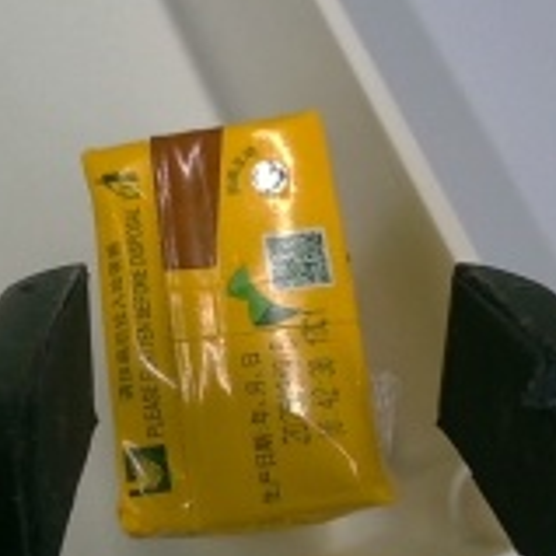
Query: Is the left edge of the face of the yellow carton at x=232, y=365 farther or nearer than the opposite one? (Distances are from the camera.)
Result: Farther.
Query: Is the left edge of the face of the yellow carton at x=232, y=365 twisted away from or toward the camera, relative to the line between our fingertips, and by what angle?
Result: 11° away.
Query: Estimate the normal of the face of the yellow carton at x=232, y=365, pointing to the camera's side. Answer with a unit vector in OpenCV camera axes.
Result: [-0.12, -0.22, -0.97]
